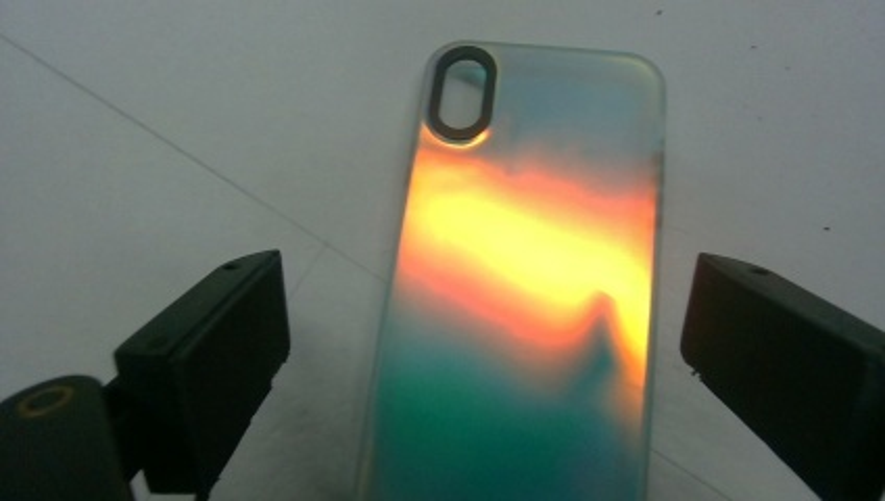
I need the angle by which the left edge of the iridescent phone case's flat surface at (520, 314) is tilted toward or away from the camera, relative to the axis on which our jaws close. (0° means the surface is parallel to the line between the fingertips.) away by 5°
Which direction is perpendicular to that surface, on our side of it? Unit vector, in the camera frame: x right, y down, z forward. (-0.07, -0.20, -0.98)
